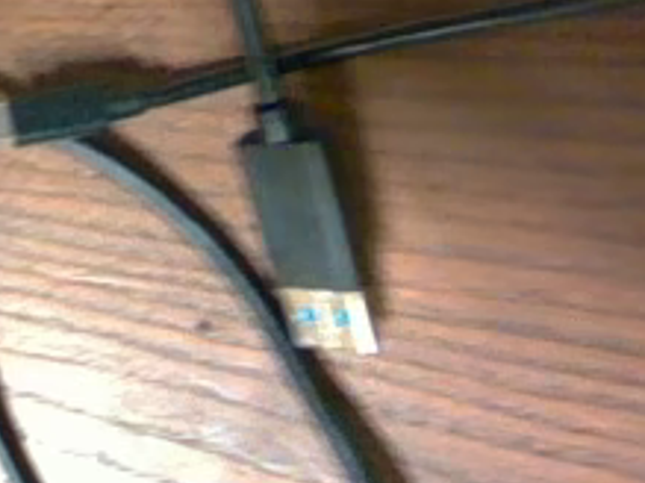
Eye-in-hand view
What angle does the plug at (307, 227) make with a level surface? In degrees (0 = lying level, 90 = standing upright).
8°
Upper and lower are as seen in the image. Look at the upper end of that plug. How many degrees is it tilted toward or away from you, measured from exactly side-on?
10° toward
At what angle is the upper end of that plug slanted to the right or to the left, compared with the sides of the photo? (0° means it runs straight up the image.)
15° left
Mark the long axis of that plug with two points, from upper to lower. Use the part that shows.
(273, 105) and (342, 356)
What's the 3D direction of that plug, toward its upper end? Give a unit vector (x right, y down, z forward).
(-0.21, -0.96, -0.18)
